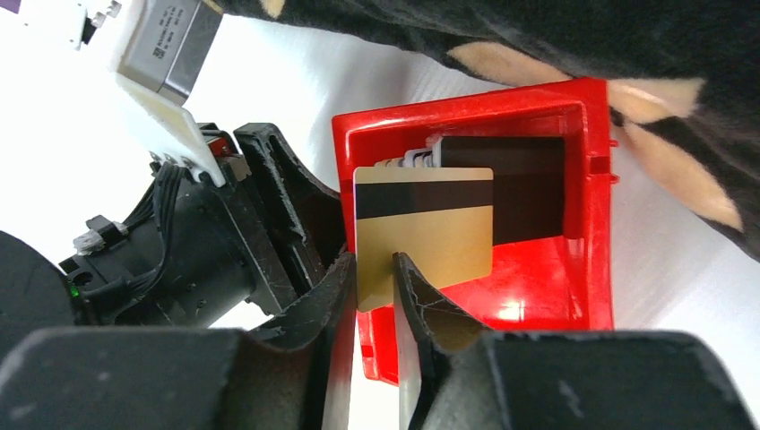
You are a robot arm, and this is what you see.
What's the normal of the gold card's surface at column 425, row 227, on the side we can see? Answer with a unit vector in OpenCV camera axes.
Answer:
x=0.50, y=0.12, z=-0.86
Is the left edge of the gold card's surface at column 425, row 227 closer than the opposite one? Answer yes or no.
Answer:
Yes.
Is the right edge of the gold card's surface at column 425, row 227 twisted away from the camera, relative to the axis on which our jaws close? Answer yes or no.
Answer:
Yes.
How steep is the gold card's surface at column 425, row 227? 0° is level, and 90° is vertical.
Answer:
50°.
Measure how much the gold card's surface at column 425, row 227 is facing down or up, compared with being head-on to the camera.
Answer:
Down by 11°.
